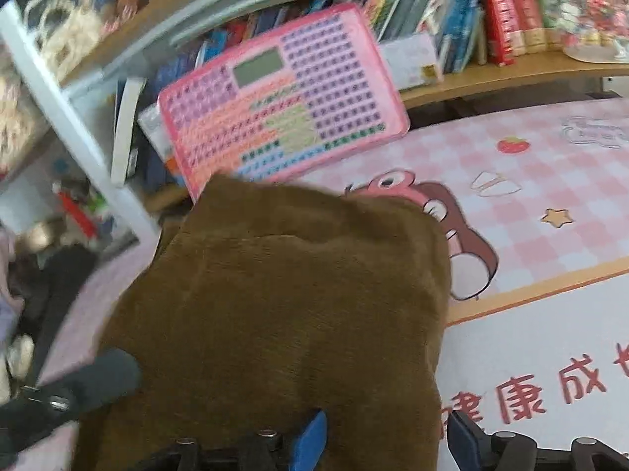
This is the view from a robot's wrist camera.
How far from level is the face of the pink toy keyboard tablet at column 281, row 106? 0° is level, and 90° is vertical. 64 degrees.
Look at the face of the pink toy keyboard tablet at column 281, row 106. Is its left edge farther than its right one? Yes.
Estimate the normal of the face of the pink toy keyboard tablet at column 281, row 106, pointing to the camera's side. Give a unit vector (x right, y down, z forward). (-0.16, 0.18, -0.97)
